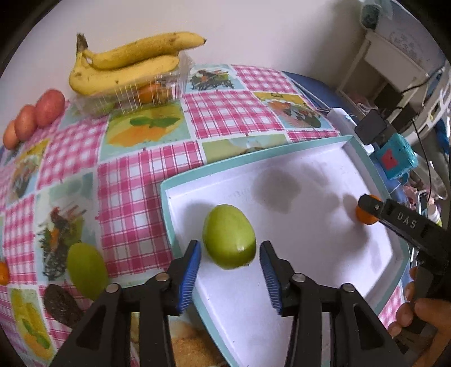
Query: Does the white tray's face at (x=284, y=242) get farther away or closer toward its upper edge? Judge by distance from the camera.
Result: Farther away.
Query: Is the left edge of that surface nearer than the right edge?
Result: Yes.
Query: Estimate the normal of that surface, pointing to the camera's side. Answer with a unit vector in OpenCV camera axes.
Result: x=0.15, y=-0.47, z=-0.87
